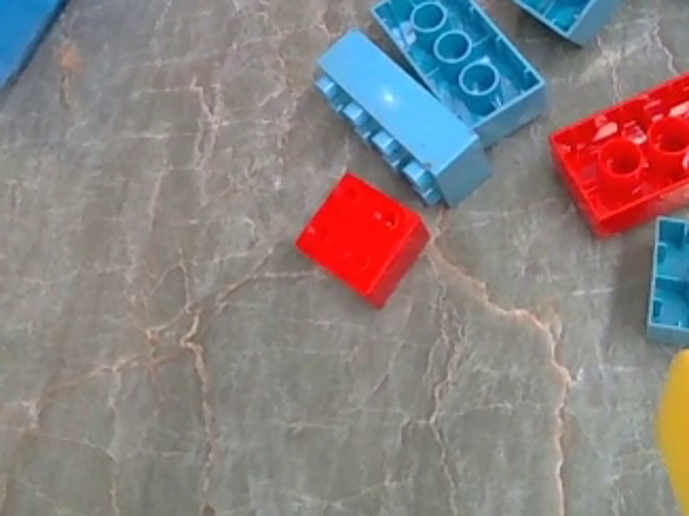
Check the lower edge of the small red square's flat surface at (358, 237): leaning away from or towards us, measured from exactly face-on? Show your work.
Normal (right, down, forward): x=-0.26, y=-0.27, z=-0.93
Result: Towards us
